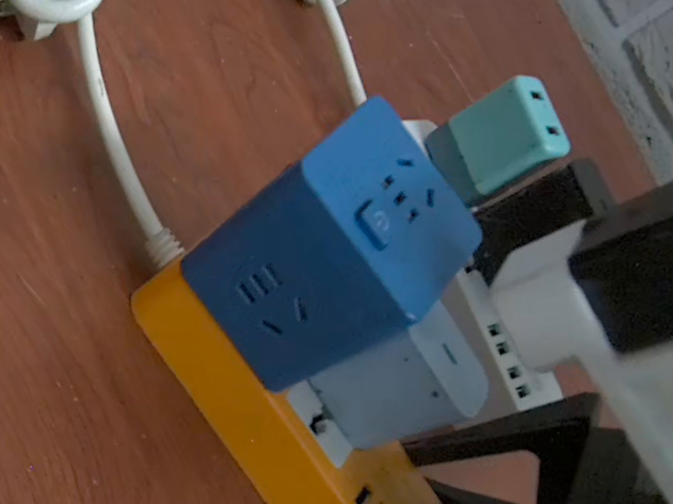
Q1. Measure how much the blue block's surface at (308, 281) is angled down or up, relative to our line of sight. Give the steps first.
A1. Normal (right, down, forward): x=-0.30, y=0.37, z=-0.88
Result: 25° down

